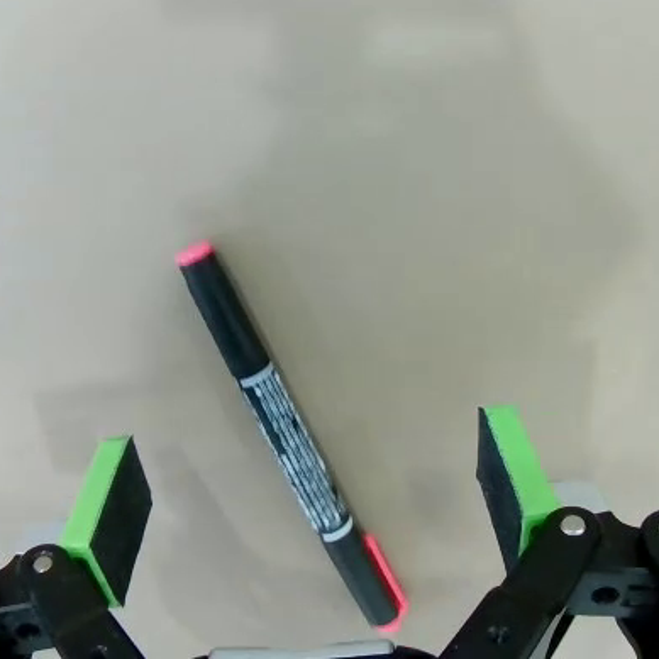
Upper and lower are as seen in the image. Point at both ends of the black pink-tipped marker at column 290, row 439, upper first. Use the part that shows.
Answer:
column 189, row 247 and column 398, row 627
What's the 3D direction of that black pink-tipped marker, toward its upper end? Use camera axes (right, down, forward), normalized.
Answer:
x=-0.40, y=-0.85, z=-0.35
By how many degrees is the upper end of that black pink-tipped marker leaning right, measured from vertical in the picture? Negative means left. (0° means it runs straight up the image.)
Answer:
-29
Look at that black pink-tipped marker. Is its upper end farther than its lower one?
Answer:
No.
